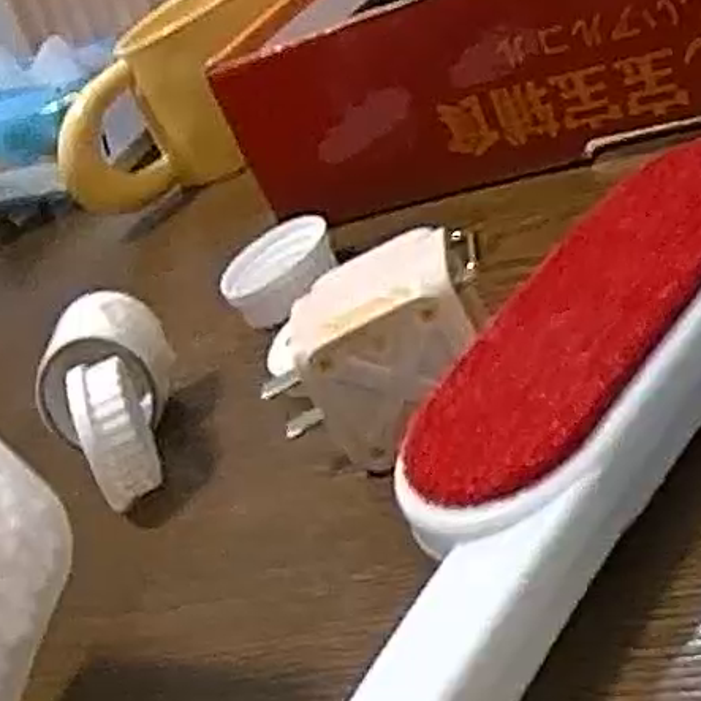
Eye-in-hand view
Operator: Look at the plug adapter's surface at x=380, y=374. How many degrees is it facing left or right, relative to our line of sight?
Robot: Left by 2°
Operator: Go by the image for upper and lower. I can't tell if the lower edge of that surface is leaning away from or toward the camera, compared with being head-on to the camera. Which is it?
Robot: Away from the camera
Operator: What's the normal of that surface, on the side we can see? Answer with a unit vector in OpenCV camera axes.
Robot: x=-0.05, y=0.50, z=-0.86
